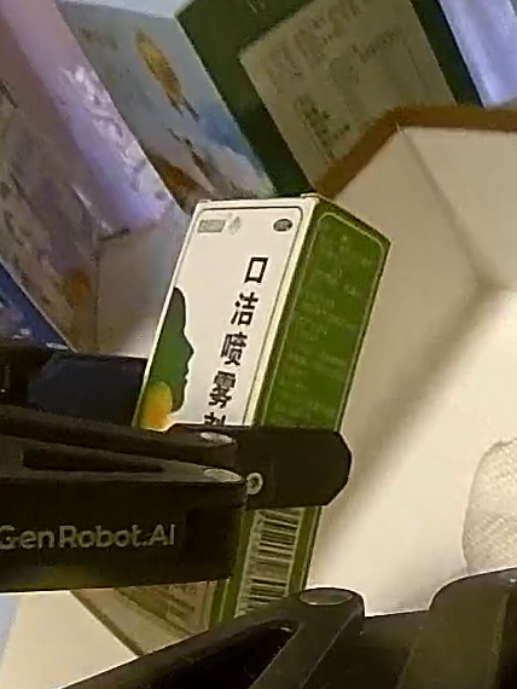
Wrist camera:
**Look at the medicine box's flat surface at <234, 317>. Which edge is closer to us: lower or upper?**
the lower edge

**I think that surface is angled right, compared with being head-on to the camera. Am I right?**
no

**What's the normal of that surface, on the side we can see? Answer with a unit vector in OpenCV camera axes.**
x=-0.72, y=-0.28, z=-0.63

